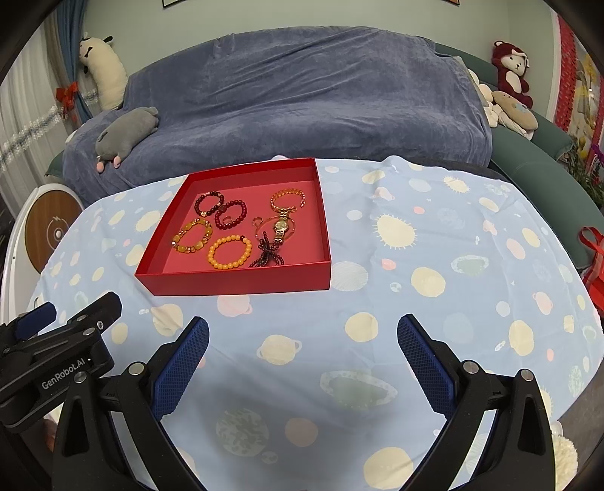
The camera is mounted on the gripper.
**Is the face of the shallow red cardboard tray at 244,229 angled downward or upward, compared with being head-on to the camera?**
Upward

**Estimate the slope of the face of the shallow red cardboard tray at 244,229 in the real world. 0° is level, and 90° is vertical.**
1°

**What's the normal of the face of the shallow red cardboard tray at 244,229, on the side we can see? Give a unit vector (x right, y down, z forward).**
(-0.06, -0.68, -0.73)

